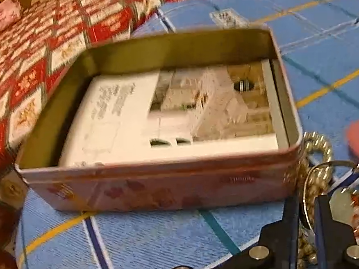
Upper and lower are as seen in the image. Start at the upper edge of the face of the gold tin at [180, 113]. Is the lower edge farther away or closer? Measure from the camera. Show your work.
Normal (right, down, forward): [-0.24, -0.65, -0.72]
Result: closer
